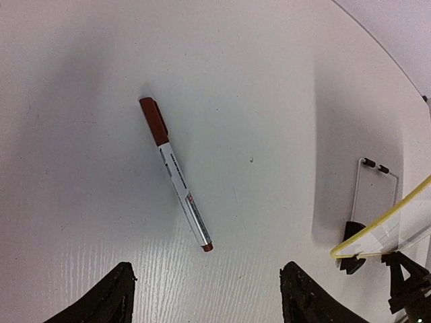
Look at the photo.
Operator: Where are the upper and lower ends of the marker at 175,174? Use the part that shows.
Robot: 146,96 and 208,251
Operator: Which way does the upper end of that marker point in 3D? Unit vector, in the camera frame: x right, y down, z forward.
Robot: [-0.35, -0.93, -0.13]
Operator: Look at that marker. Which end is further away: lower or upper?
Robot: Lower
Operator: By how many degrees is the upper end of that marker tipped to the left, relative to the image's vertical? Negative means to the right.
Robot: 22
